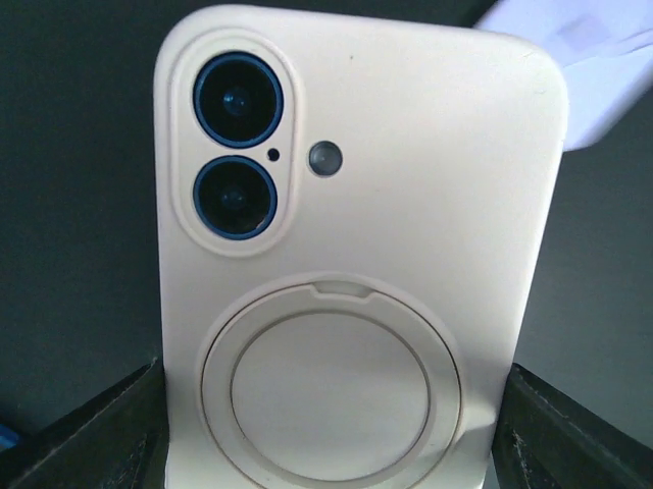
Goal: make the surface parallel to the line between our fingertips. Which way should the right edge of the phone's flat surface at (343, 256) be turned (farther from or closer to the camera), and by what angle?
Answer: turn it closer to the camera by 2°
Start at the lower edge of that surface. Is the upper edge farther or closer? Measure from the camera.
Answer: closer
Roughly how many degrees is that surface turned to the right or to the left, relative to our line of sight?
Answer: right by 3°
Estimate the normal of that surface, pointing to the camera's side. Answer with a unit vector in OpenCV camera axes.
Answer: x=0.01, y=0.19, z=-0.98
